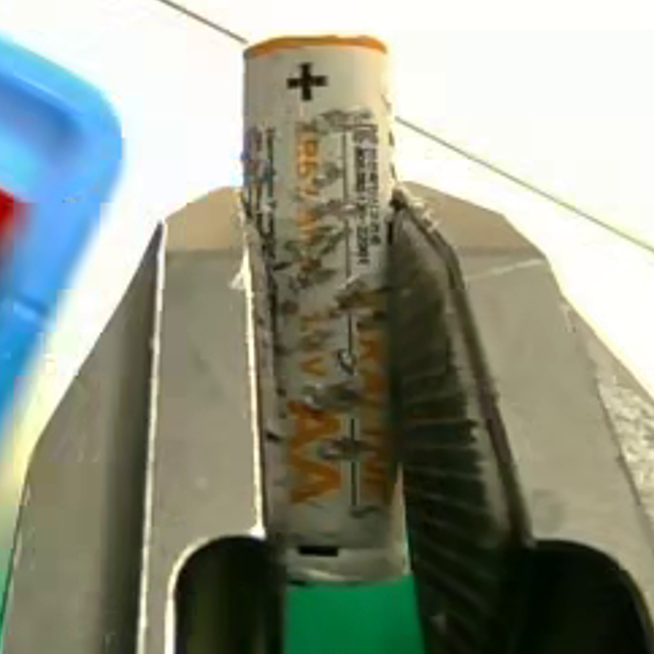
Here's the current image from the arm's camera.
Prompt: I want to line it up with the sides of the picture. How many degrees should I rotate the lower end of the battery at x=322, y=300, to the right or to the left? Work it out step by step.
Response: Ends: lower x=330, y=579; upper x=314, y=37
Result: Turn it 2° left

